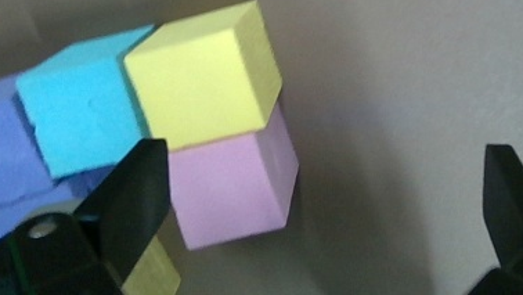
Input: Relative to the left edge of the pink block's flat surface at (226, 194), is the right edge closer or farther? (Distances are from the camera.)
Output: Closer.
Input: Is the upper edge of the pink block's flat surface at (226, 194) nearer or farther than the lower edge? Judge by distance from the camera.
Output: Nearer.
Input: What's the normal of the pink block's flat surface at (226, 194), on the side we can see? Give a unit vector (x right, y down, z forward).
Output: [-0.17, 0.46, -0.87]
